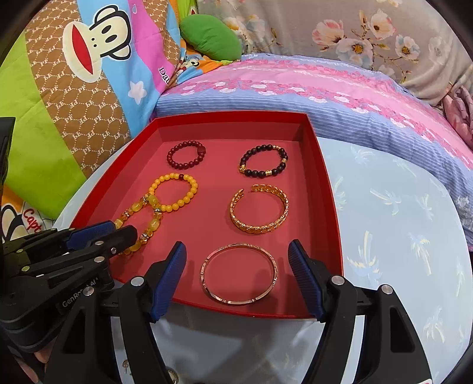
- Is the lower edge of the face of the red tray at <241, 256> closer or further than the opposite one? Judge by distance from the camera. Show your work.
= Normal (right, down, forward): x=-0.10, y=-0.68, z=-0.72
Result: Closer
